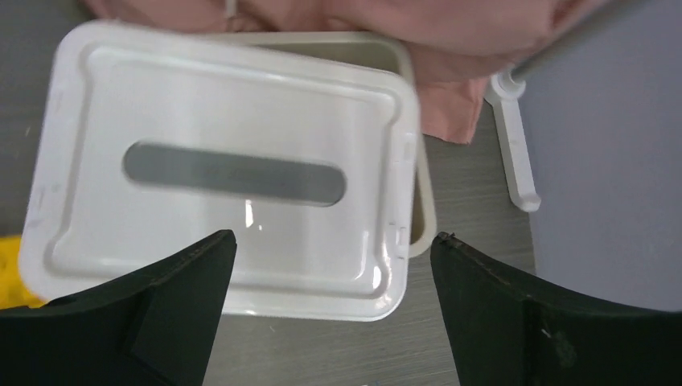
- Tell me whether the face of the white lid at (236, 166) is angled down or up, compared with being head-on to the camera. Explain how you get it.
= Normal (right, down, forward): x=0.23, y=-0.11, z=-0.97
Result: up
